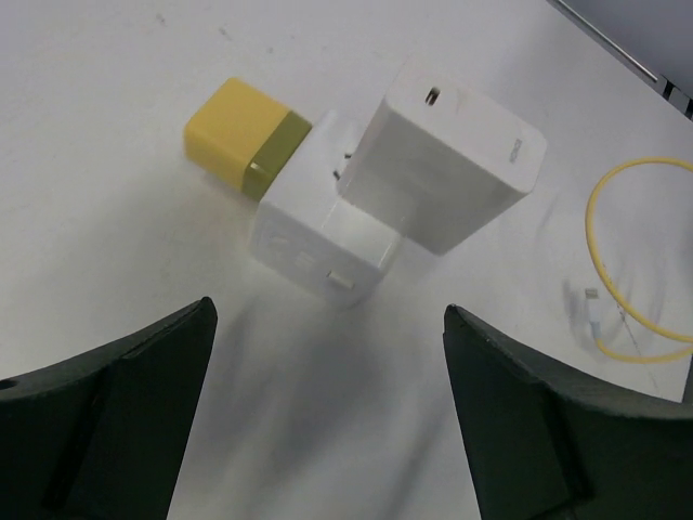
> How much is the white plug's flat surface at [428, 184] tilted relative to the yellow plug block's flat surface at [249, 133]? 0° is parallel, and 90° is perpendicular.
88°
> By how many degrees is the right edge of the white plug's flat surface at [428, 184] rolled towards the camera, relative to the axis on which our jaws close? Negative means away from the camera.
25
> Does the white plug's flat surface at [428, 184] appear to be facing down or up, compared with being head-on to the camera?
down
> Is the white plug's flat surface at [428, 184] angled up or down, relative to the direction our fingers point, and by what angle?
down by 10°
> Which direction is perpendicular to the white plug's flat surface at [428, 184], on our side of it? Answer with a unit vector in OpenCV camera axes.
x=-0.43, y=0.78, z=-0.45
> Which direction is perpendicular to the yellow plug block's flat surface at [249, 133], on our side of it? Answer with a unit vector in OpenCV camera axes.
x=0.24, y=-0.35, z=-0.91
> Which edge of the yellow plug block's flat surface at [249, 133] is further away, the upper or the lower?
upper
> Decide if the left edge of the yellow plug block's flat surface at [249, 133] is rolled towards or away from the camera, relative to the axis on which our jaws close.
towards
